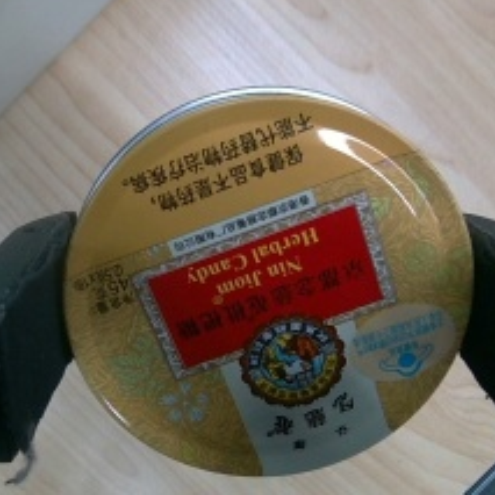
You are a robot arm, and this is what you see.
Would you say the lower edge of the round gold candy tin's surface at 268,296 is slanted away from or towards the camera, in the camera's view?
away from the camera
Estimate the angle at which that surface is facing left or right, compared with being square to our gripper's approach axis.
2° right
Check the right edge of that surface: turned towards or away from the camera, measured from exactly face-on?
away from the camera
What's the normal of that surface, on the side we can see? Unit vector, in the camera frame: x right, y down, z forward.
x=0.10, y=0.31, z=-0.94
